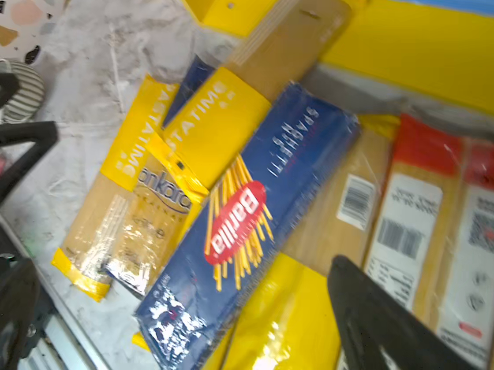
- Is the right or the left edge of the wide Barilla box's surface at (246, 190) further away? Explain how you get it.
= Normal (right, down, forward): [-0.24, -0.10, -0.97]
Result: Left.
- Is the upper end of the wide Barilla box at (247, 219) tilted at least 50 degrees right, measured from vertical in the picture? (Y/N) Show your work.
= Ends: upper (325, 98); lower (155, 360)
Result: N
